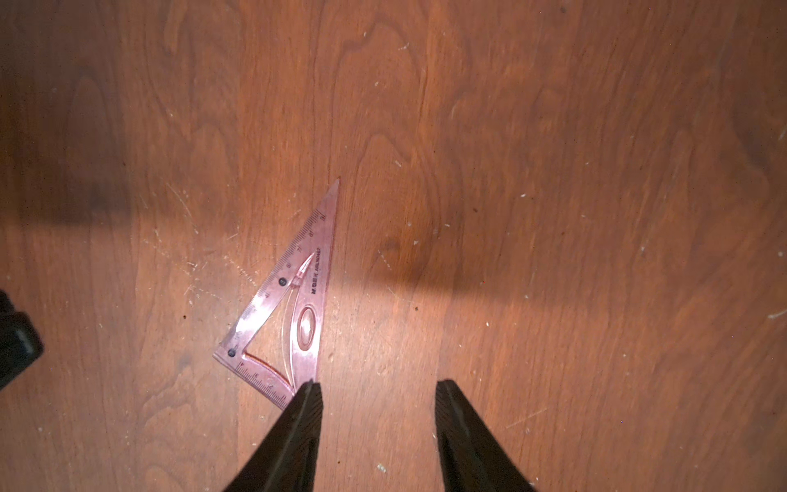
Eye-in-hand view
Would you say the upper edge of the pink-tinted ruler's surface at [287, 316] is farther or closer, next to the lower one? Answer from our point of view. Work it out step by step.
Normal (right, down, forward): (-0.01, 0.18, -0.98)
Result: closer
